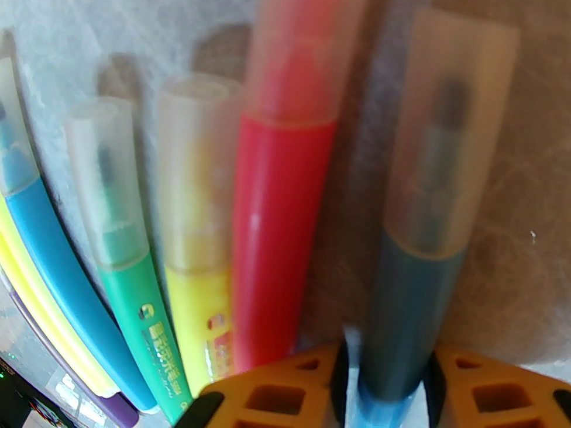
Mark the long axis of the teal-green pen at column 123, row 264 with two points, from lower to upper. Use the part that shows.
column 186, row 419 and column 93, row 98
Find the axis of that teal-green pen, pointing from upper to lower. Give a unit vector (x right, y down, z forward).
x=-0.01, y=0.86, z=0.52
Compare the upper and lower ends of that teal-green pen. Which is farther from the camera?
lower
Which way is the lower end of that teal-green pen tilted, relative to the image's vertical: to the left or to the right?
right
